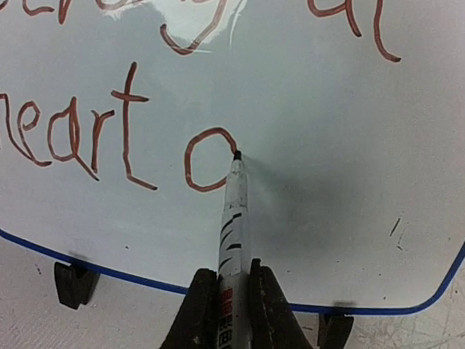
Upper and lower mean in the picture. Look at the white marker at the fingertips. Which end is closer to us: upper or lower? lower
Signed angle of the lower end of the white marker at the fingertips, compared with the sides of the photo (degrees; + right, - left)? -1
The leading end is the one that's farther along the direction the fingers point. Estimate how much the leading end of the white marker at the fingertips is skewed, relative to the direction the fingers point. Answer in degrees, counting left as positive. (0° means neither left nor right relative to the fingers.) -1
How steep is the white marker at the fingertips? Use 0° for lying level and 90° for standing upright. 27°
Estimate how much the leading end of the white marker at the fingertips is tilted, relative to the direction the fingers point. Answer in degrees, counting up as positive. -4
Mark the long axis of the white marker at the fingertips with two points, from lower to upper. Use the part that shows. (x=232, y=348) and (x=237, y=151)
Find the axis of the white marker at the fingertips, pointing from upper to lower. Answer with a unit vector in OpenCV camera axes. x=-0.02, y=0.54, z=-0.84
